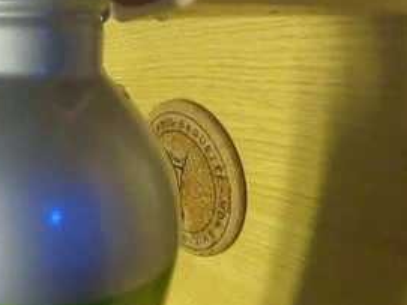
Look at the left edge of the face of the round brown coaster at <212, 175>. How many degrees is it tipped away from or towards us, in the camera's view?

away by 53 degrees

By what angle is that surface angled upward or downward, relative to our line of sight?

down by 5 degrees

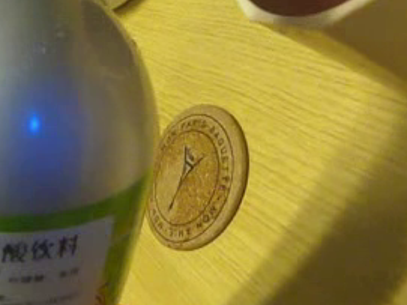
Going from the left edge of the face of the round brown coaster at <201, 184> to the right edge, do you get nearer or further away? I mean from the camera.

nearer

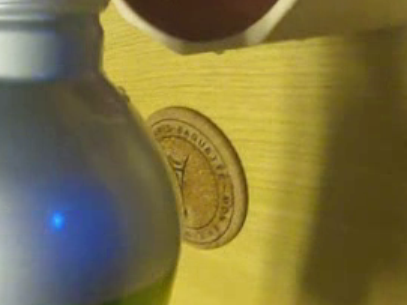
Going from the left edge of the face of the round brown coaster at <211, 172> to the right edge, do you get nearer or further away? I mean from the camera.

nearer

